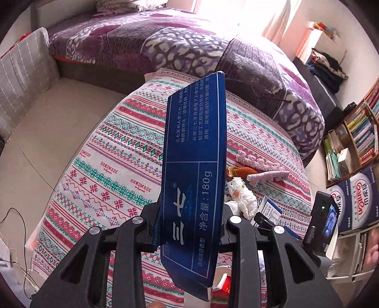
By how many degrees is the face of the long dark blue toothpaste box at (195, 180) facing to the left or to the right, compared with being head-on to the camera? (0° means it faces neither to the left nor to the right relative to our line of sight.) 37° to the left
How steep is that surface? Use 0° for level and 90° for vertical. 54°
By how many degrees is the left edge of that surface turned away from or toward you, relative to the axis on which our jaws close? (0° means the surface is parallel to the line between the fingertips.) 41° away from me
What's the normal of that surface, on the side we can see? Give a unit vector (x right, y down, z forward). (-0.63, -0.12, -0.77)
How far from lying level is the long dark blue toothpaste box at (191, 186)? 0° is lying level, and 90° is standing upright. 20°
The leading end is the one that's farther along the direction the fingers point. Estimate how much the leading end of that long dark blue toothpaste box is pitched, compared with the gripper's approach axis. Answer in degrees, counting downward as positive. -68
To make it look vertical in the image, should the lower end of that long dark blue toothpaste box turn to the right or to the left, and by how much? turn it 2° to the right
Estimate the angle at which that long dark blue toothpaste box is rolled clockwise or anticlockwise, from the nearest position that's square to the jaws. 1° clockwise
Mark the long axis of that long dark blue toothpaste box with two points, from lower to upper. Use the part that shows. (187, 300) and (193, 70)
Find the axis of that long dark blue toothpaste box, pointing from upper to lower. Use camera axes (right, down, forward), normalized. (-0.03, 0.99, -0.13)
